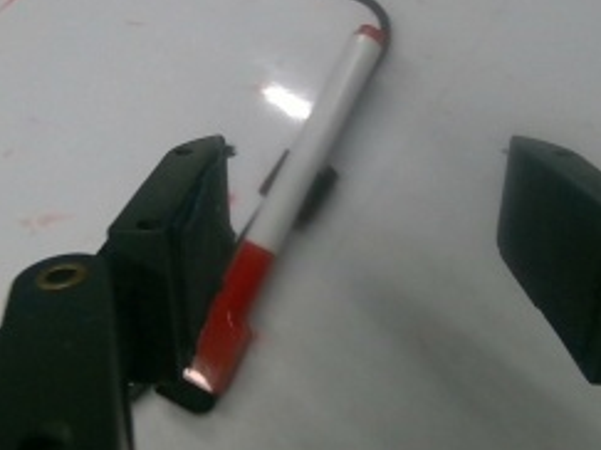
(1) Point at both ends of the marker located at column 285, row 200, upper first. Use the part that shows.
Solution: column 372, row 26 and column 193, row 385
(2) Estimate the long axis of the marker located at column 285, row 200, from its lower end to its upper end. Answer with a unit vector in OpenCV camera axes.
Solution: (0.42, -0.87, 0.26)
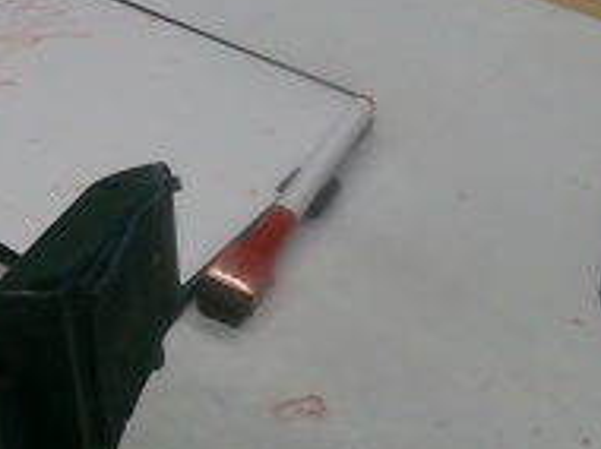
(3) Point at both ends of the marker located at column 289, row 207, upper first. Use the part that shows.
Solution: column 367, row 99 and column 210, row 317
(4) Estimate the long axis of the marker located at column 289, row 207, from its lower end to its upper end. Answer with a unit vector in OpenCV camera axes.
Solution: (0.38, -0.57, 0.73)
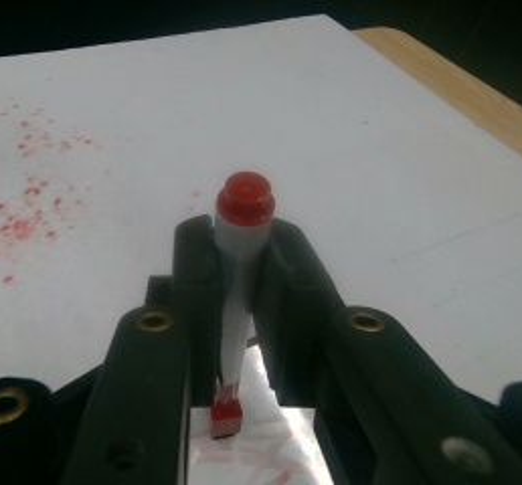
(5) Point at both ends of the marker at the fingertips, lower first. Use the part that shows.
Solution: column 226, row 439 and column 246, row 172
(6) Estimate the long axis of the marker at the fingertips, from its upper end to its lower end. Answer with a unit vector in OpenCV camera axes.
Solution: (-0.08, 0.77, 0.63)
